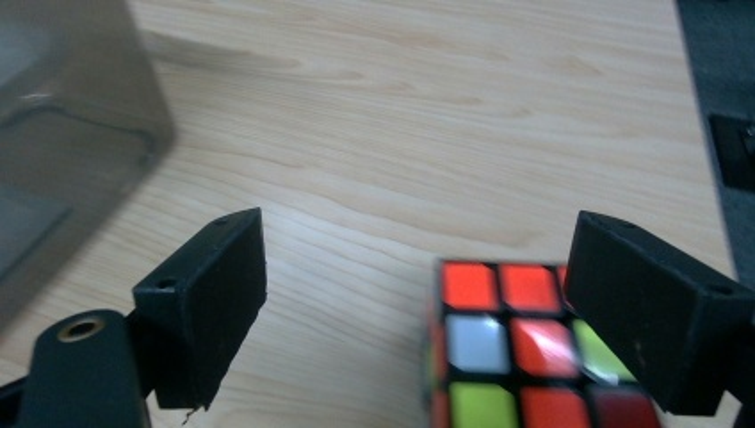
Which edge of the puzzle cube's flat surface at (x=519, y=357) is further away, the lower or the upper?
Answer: the upper edge
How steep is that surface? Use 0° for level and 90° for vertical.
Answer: 0 deg
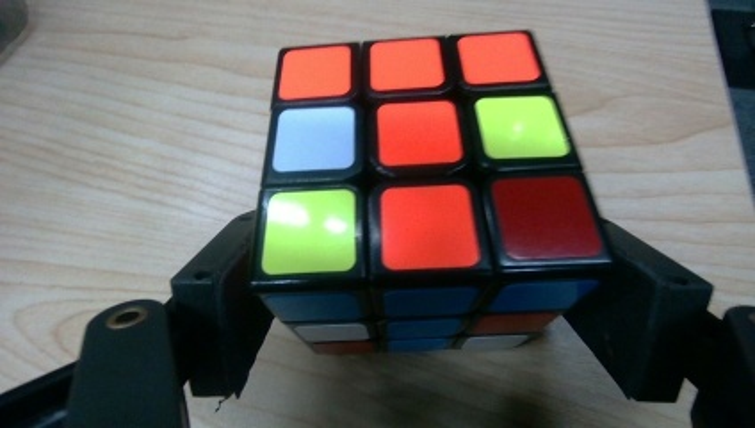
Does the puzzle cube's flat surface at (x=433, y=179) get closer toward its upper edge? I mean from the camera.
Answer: no
